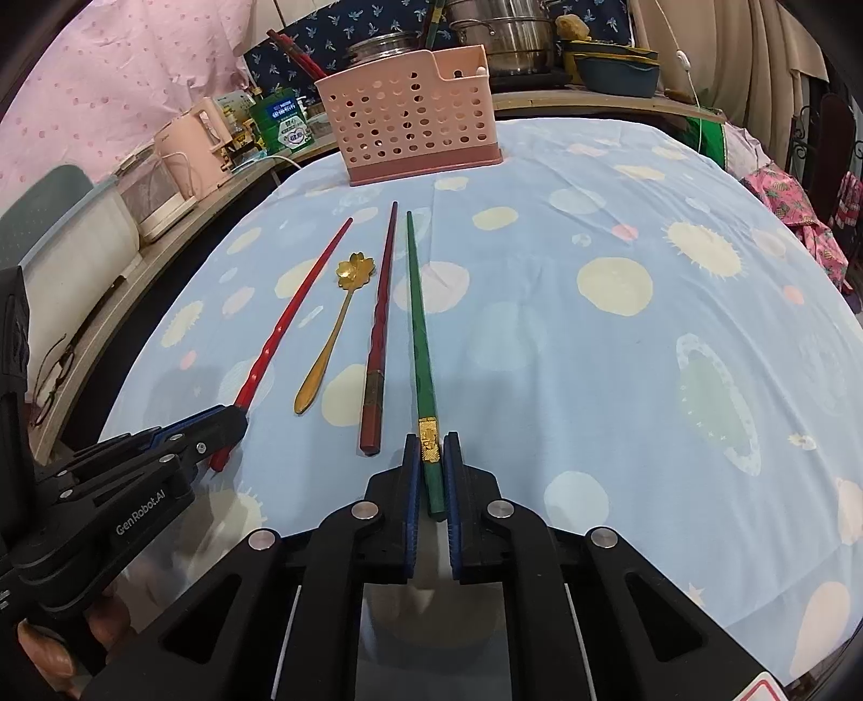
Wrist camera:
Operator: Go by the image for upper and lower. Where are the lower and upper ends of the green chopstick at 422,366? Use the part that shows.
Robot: 438,521 and 409,211
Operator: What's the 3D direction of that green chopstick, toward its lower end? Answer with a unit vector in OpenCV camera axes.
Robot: x=0.09, y=0.71, z=-0.70
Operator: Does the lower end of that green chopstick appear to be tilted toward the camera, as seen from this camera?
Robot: Yes.
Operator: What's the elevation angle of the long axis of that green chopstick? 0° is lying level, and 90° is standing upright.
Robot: 2°.
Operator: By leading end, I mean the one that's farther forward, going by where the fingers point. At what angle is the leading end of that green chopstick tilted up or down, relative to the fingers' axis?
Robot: 33° up.
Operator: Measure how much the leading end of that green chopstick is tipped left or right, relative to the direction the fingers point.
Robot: 6° left.
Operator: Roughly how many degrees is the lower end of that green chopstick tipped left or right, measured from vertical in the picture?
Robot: 5° right.
